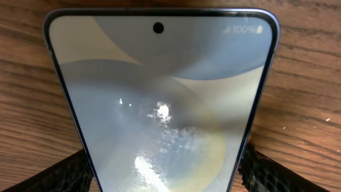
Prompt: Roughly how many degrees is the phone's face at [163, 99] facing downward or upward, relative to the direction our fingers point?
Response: 3 degrees downward

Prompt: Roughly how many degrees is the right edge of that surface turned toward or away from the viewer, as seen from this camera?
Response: 4 degrees toward the viewer

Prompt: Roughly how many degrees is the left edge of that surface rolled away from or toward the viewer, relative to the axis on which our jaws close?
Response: 1 degree away from the viewer

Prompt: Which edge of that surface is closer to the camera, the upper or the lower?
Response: The upper edge

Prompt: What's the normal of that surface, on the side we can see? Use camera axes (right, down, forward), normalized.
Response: x=-0.03, y=0.48, z=-0.87

